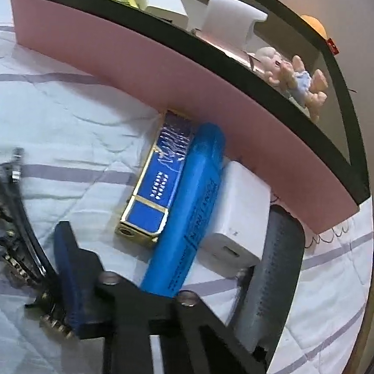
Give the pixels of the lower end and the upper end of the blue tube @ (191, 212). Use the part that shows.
(157, 296) and (212, 123)

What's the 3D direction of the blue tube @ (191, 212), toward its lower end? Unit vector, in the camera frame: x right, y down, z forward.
[-0.26, 0.84, -0.47]

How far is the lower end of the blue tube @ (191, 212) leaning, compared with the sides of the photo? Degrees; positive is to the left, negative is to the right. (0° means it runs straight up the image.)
18

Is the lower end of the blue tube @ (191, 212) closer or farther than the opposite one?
Closer

